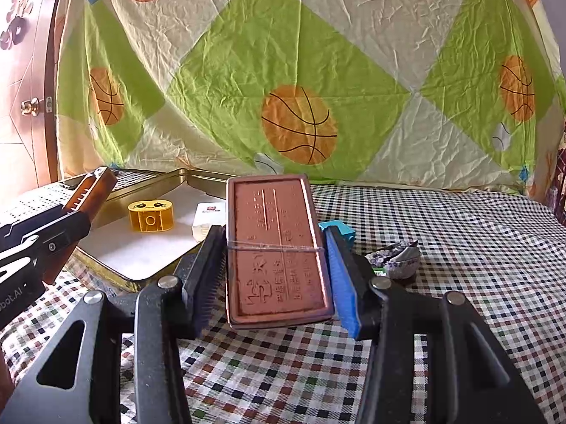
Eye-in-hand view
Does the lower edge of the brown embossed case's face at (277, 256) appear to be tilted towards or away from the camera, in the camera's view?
towards the camera
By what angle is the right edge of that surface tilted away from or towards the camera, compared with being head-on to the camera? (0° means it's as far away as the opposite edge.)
1° away from the camera
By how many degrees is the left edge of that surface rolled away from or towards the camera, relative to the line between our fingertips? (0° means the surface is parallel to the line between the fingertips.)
0°
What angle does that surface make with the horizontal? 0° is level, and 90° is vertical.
36°
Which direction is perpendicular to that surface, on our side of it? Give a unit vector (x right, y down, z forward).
(0.03, -0.51, -0.86)
